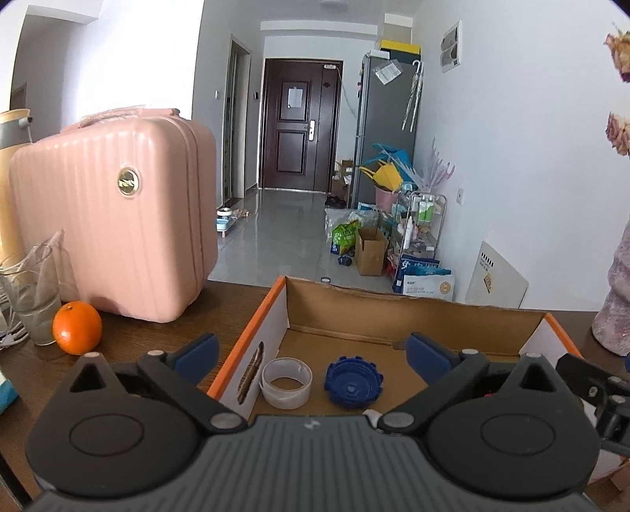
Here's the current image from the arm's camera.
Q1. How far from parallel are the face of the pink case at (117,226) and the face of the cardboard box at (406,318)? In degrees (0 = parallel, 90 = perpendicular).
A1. 11°

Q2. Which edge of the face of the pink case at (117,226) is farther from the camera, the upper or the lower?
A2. the lower edge

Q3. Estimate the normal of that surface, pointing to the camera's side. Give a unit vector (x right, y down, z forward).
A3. x=-0.01, y=0.43, z=-0.90

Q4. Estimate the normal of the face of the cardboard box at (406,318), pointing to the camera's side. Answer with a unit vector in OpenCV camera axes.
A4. x=-0.18, y=0.37, z=-0.91

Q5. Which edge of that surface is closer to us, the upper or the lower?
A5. the upper edge

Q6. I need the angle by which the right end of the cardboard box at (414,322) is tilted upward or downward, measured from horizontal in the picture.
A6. downward by 7°

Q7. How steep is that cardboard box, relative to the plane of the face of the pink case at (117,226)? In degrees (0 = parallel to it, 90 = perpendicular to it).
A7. 10°

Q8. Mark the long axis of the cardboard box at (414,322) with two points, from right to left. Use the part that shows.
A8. (544,334) and (283,303)

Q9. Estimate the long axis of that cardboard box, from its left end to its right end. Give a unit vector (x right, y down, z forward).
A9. x=0.98, y=0.13, z=-0.14

